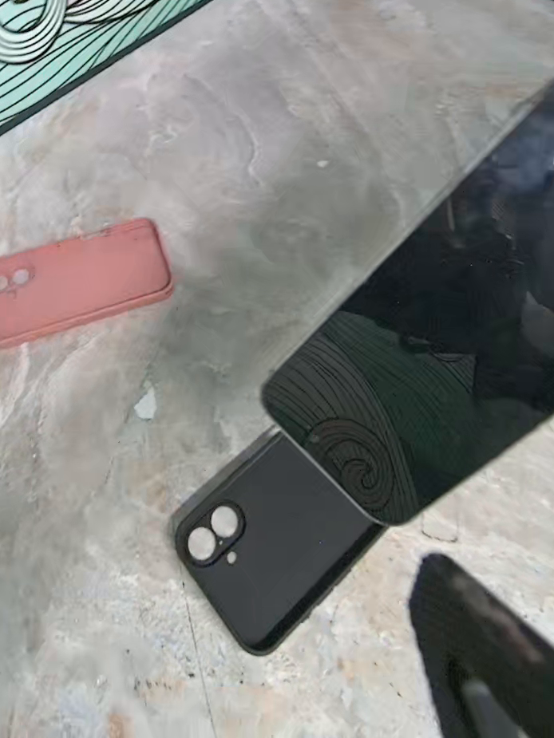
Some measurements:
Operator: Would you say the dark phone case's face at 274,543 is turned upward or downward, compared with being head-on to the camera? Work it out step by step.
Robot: Normal (right, down, forward): [0.06, -0.45, -0.89]
Result: Up
